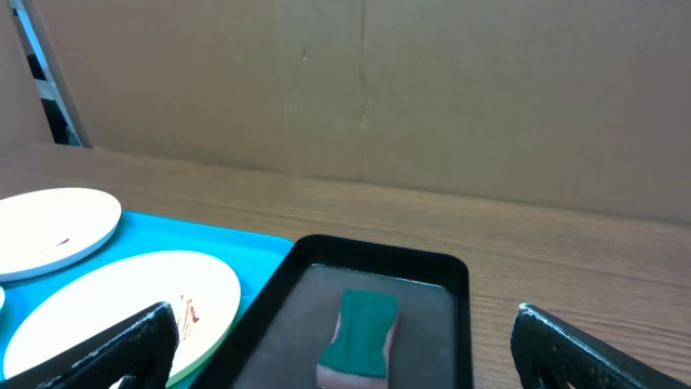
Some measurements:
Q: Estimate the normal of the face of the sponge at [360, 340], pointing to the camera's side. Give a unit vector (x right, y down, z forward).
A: (-0.01, -0.91, -0.42)
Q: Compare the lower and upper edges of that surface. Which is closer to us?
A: Lower
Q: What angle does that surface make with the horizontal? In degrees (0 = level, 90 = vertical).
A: 1 degree
